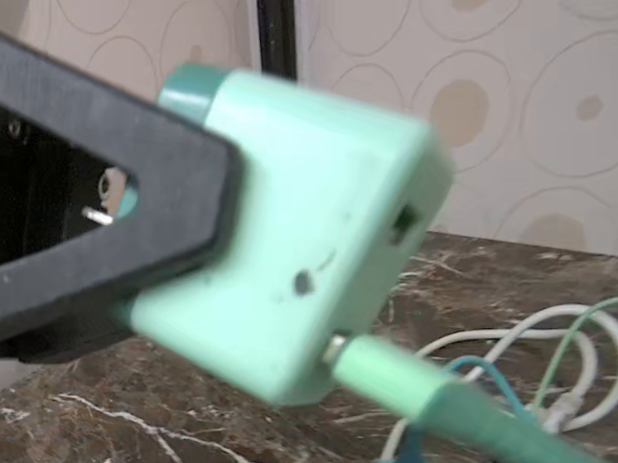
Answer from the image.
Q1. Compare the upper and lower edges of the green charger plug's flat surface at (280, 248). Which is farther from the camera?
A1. The upper edge

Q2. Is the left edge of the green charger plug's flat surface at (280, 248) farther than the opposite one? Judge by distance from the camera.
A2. Yep

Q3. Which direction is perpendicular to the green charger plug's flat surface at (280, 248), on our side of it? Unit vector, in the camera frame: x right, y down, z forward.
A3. [-0.26, -0.21, -0.94]

